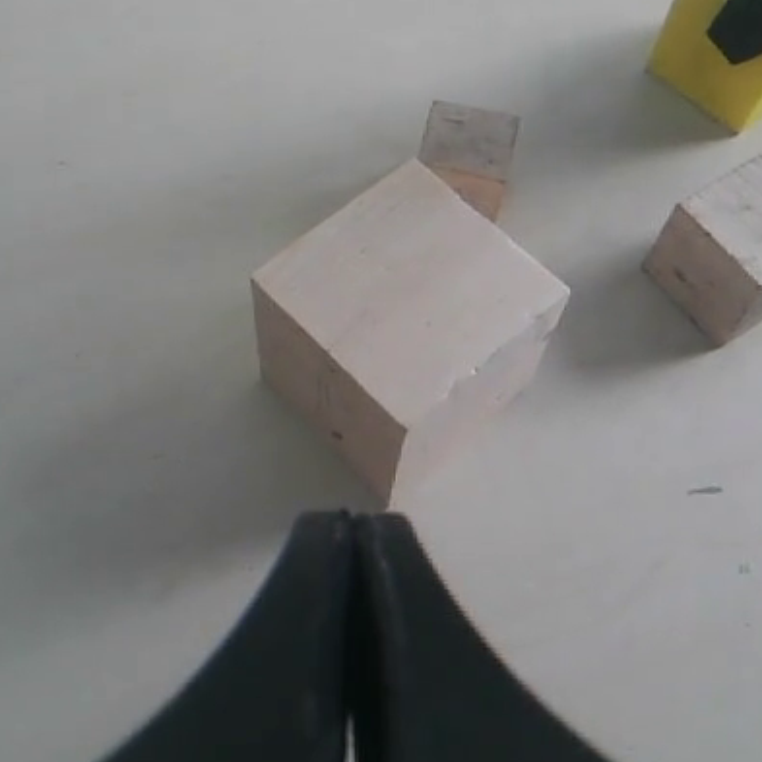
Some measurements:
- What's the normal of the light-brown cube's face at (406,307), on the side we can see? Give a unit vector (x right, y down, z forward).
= (0.05, -0.45, -0.89)
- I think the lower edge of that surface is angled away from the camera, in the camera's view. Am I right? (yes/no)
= no
